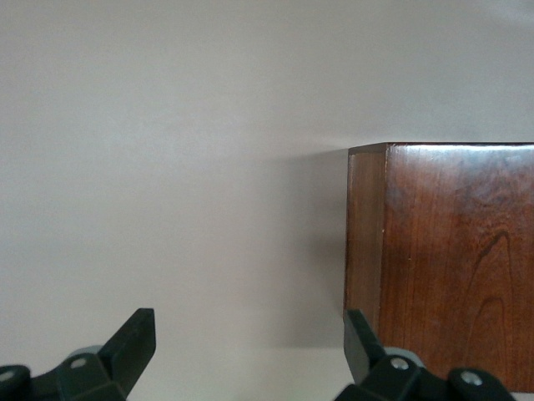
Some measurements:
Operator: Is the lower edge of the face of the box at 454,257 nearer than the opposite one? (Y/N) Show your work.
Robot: Normal (right, down, forward): (-0.01, 0.12, -0.99)
Result: N
